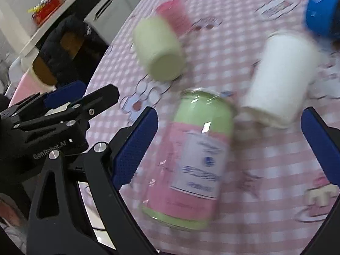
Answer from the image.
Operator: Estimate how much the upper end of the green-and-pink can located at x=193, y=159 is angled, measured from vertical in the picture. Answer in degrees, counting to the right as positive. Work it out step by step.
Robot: Ends: upper x=209, y=90; lower x=178, y=227
Result: 13
